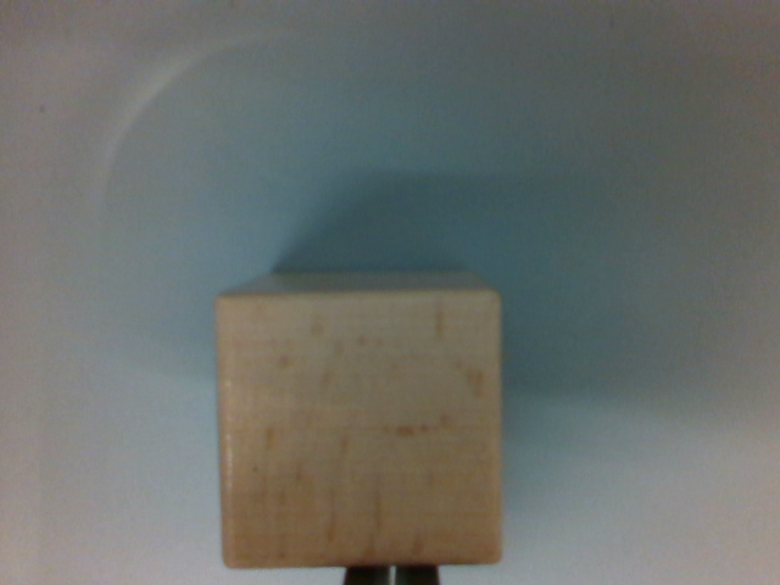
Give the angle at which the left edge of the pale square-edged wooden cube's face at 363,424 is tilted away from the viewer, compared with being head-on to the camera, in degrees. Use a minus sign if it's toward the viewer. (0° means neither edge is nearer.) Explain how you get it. Normal (right, down, forward): [-0.01, 0.04, -1.00]
Result: 3
